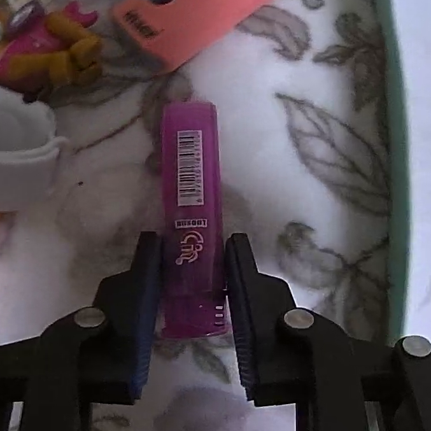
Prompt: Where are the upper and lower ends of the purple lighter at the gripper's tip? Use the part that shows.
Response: x=188, y=102 and x=195, y=338

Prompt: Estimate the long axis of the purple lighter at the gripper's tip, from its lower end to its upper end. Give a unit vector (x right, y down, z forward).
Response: (-0.04, -0.98, 0.19)

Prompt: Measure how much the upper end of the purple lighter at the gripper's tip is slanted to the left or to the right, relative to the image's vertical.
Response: 2° left

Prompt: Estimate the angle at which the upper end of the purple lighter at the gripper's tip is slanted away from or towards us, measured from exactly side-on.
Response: 11° away

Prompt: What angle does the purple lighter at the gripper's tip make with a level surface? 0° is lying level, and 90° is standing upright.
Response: 3°

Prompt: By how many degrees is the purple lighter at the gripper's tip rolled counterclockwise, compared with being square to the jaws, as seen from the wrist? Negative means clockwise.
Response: 2

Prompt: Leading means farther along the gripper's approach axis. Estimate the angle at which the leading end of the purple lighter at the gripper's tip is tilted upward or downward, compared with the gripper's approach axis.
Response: 53° up

